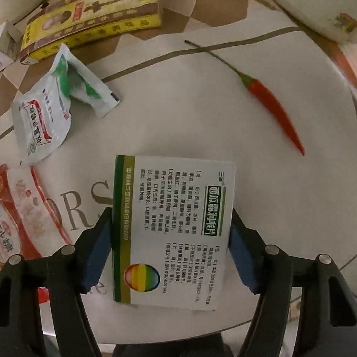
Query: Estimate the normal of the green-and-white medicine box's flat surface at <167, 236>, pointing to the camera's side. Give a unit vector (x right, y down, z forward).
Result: x=-0.01, y=-0.01, z=-1.00
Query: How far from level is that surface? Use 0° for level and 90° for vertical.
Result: 2 deg
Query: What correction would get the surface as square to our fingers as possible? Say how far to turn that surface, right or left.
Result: Turn it 3 deg right
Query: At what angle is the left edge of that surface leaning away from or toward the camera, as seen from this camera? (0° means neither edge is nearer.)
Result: 4 deg away
